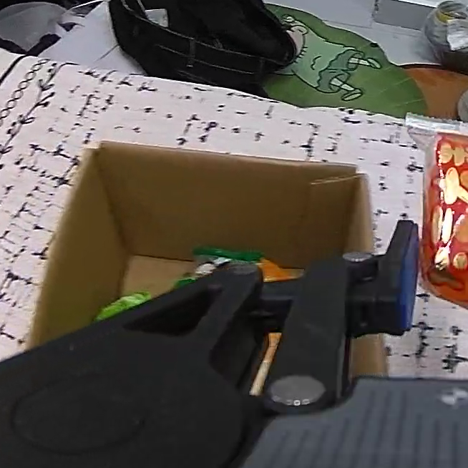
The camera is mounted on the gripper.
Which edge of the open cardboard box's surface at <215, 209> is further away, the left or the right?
left

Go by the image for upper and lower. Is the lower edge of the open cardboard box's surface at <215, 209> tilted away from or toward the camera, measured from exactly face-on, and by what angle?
46 deg away

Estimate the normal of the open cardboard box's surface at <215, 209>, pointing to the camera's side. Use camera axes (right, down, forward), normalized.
(-0.14, 0.75, -0.65)

